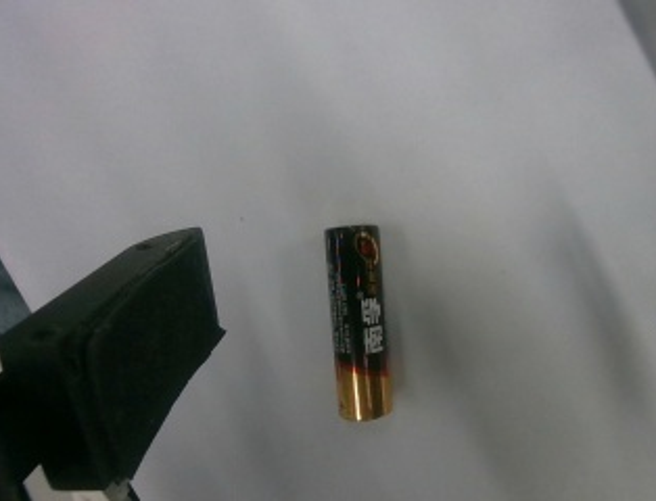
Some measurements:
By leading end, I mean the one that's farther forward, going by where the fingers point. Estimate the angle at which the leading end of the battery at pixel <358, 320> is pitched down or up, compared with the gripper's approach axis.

Up by 72°.

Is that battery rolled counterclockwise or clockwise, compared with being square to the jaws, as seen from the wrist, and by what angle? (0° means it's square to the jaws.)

Counterclockwise by 6°.

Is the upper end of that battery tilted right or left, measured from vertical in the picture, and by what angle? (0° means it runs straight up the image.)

Left by 5°.

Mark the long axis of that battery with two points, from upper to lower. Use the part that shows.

<350, 225> and <368, 420>

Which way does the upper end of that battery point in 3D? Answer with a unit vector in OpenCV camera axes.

x=-0.09, y=-1.00, z=0.01

